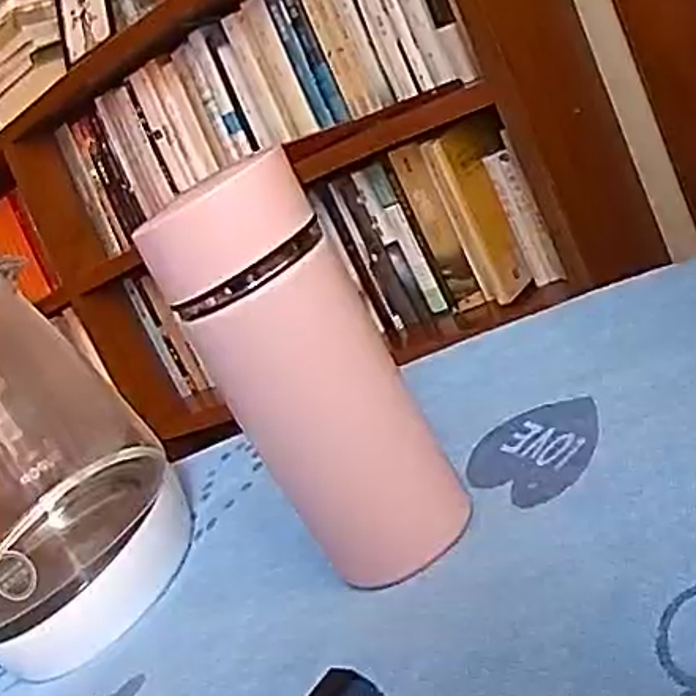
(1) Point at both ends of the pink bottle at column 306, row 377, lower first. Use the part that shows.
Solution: column 420, row 568 and column 204, row 180
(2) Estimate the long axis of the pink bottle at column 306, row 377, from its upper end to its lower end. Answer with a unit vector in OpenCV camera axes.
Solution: x=0.46, y=0.84, z=0.29
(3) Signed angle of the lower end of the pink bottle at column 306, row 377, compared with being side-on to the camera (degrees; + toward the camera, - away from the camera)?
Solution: -18
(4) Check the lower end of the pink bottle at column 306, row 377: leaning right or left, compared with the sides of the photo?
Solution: Right.
